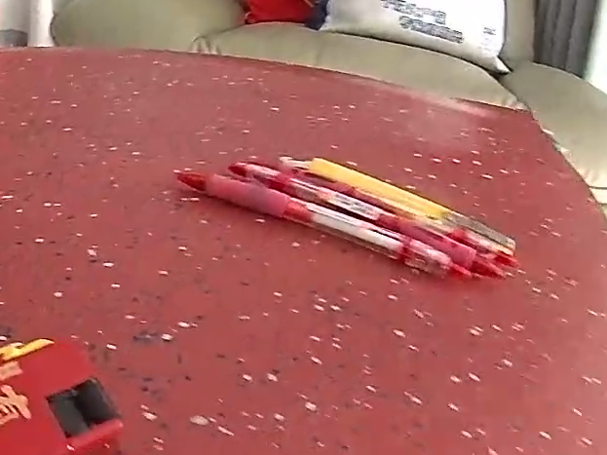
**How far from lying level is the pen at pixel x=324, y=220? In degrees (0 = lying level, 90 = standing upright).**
1°

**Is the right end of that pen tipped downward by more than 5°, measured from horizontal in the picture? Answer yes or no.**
Yes

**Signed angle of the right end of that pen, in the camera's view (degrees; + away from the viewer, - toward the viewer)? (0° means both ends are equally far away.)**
-7

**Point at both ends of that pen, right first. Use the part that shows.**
x=467, y=277 and x=176, y=173

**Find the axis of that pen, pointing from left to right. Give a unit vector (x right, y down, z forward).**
(0.94, 0.30, -0.15)

